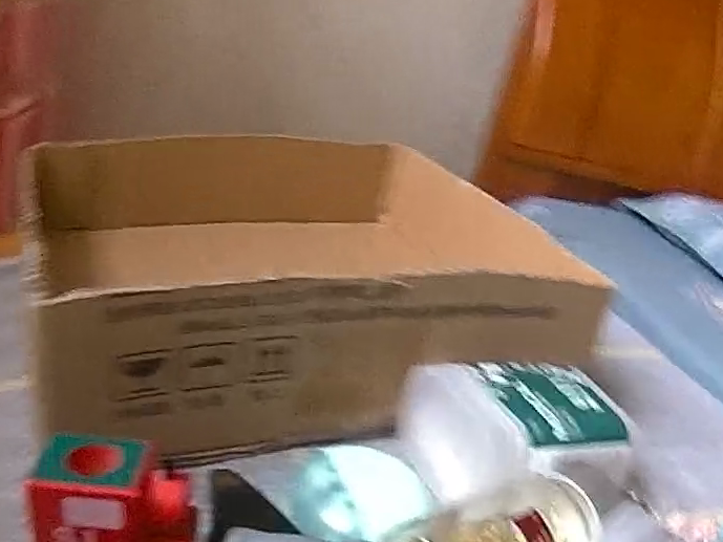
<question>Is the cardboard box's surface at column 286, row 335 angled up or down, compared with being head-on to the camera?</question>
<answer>down</answer>
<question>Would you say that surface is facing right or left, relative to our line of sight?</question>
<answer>right</answer>
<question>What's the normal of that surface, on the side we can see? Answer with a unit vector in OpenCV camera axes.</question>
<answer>[0.41, 0.36, -0.84]</answer>
